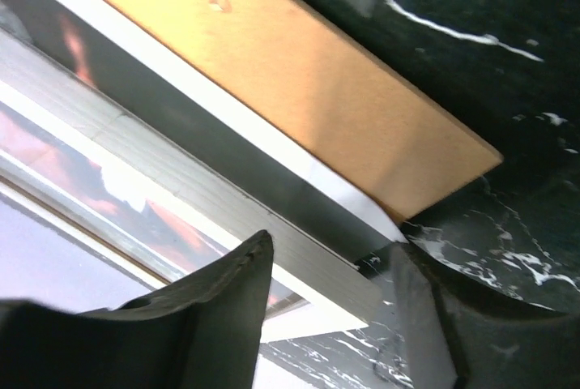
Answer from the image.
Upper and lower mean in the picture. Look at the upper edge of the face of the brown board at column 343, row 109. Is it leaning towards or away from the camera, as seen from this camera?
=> towards the camera
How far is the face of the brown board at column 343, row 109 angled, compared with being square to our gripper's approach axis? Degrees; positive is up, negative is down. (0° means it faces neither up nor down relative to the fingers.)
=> 0
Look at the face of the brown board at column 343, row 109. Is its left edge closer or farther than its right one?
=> farther
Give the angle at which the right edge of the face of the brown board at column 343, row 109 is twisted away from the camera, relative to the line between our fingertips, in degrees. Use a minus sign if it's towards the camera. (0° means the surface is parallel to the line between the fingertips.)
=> -22
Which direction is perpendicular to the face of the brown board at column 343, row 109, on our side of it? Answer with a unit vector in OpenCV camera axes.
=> x=-0.46, y=0.70, z=-0.54
